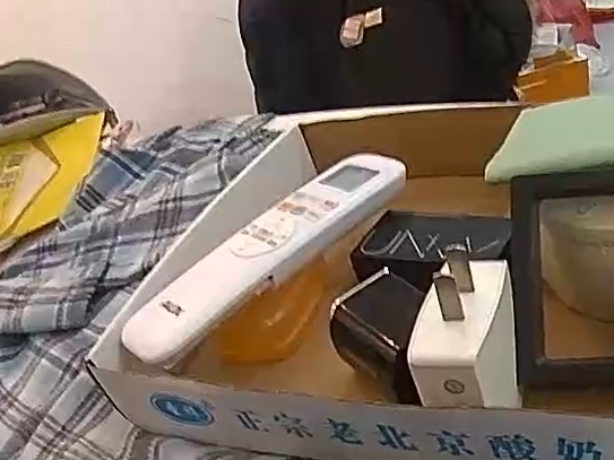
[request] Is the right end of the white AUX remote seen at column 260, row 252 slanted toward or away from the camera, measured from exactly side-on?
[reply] Away.
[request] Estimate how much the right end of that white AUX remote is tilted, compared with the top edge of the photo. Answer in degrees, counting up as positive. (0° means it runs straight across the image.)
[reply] 37
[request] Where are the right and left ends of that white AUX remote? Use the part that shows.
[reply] column 398, row 157 and column 132, row 359
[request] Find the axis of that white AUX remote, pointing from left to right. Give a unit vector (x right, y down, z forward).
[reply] [0.73, -0.50, 0.46]
